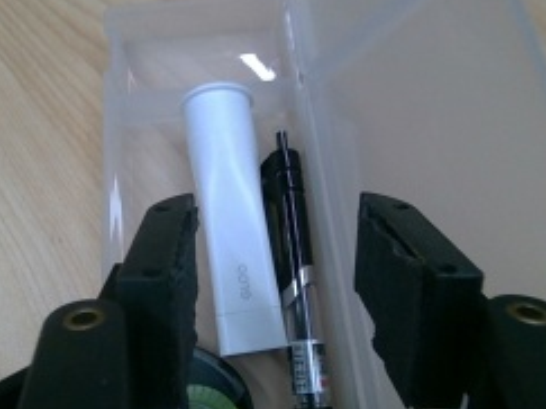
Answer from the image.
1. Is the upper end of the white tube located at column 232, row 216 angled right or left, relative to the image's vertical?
Left
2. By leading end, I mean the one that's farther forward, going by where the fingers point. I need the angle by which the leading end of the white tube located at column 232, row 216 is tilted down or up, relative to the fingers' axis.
57° up
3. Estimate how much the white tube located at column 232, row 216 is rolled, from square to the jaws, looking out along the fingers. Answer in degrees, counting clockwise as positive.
-11
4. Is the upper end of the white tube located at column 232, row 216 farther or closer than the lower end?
Farther
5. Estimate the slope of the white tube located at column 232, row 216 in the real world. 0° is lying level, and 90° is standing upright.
6°
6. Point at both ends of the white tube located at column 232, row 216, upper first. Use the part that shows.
column 211, row 83 and column 254, row 351
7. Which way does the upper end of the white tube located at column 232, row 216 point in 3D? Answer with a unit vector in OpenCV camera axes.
x=-0.18, y=-0.96, z=0.24
